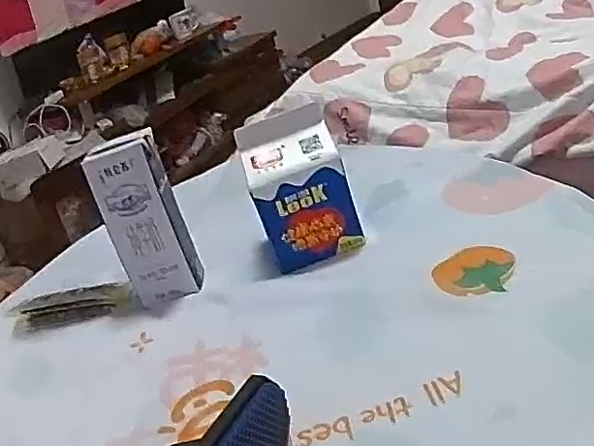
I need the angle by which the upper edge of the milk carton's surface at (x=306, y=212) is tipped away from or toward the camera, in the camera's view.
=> 21° toward
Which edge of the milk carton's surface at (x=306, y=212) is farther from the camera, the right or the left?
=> Right
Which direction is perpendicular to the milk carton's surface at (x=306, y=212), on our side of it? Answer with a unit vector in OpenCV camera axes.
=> x=0.19, y=0.36, z=-0.91
